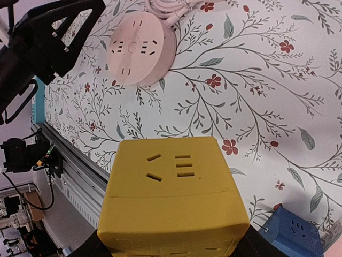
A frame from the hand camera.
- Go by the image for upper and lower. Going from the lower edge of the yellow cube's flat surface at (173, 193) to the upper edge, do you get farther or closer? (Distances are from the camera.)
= Farther
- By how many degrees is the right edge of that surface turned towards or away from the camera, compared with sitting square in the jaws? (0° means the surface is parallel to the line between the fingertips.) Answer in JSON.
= {"direction": "away", "degrees": 1}
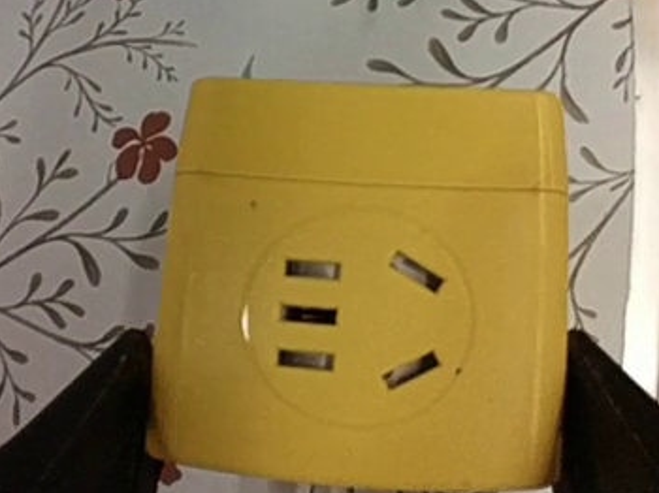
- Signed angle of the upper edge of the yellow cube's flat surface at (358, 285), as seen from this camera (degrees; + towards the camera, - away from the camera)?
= -2
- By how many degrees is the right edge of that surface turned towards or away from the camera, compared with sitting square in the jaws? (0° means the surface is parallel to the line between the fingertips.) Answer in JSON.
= {"direction": "towards", "degrees": 4}
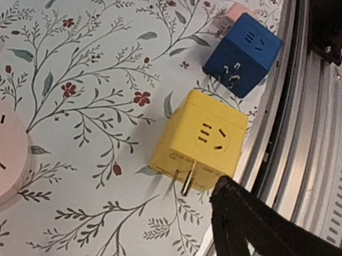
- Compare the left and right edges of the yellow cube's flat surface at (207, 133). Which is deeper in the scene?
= The right edge
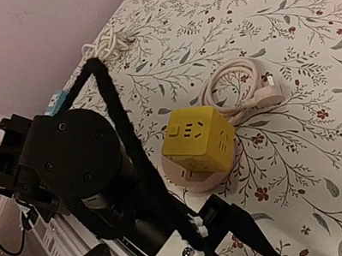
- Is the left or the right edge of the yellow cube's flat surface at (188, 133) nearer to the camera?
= The right edge
